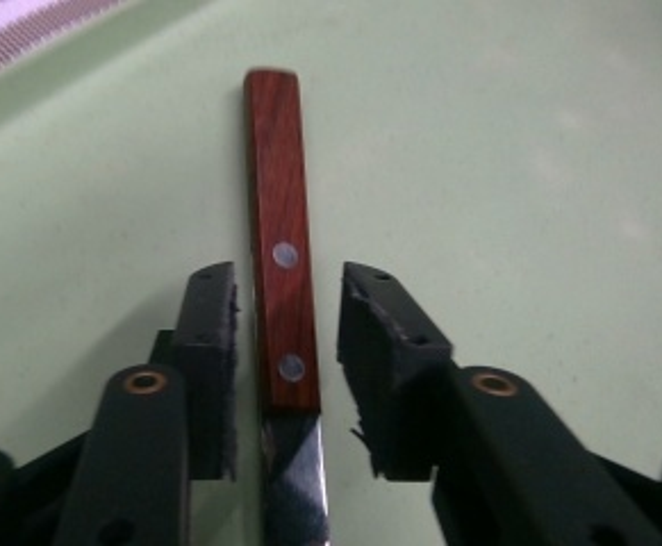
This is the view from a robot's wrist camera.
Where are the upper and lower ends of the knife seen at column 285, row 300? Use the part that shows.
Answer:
column 272, row 68 and column 299, row 545
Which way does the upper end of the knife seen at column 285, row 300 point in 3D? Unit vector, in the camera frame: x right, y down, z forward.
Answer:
[-0.09, -0.92, 0.38]
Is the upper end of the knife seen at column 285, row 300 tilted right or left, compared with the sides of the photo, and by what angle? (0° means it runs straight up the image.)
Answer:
3 degrees left
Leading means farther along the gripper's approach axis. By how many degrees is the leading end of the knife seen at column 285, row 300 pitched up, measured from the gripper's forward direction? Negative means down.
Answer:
49
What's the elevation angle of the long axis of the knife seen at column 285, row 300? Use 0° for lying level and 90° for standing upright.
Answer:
2 degrees
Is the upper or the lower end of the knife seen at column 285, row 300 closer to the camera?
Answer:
Lower
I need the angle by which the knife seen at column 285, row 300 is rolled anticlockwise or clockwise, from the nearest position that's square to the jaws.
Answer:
2 degrees anticlockwise
